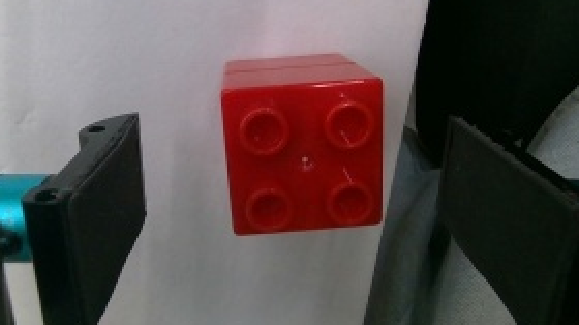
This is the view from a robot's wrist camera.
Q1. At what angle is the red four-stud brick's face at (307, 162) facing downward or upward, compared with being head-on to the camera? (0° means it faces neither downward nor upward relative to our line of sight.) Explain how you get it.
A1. Normal (right, down, forward): [0.12, 0.27, -0.95]
Result: 16° down.

